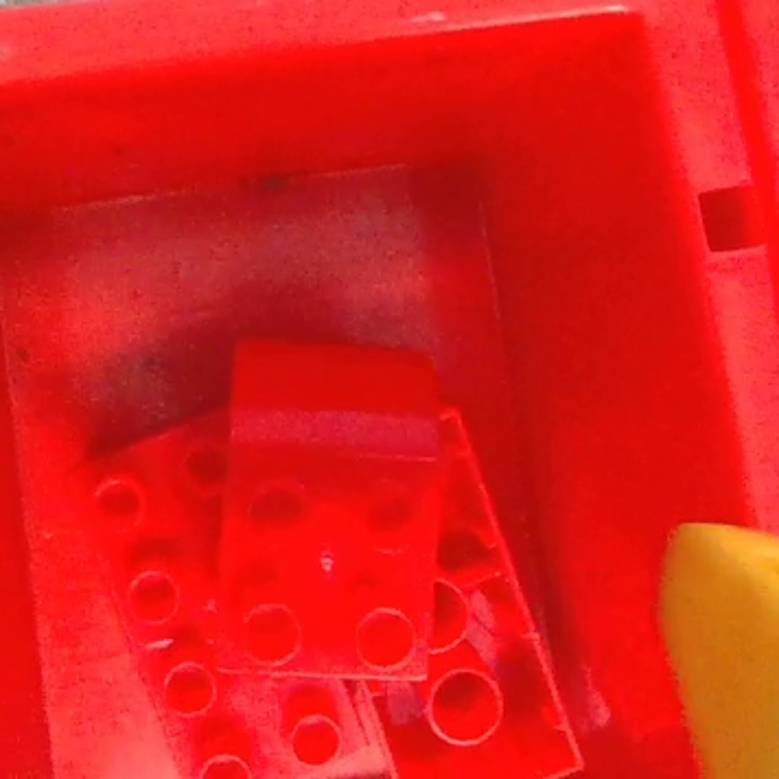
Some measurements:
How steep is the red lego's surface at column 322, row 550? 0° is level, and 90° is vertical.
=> 2 degrees
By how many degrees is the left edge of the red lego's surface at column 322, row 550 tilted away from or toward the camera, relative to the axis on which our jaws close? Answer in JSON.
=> {"direction": "toward", "degrees": 1}
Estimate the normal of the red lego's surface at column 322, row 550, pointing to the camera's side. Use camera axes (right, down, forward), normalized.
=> x=0.11, y=0.06, z=-0.99
